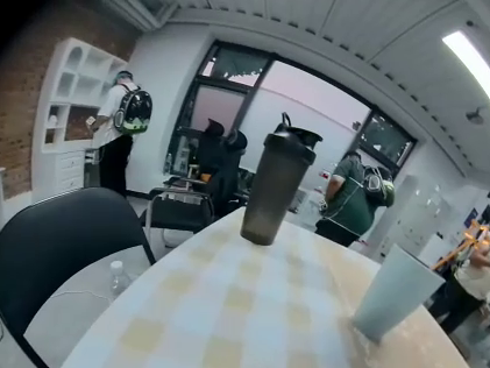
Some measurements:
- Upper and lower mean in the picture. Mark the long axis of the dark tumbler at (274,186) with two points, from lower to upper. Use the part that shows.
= (256,243) and (299,126)
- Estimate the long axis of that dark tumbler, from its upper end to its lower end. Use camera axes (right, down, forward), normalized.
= (-0.27, 0.95, 0.17)
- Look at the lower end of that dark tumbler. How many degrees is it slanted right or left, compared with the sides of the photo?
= 20 degrees left
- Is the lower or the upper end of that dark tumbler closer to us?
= Upper
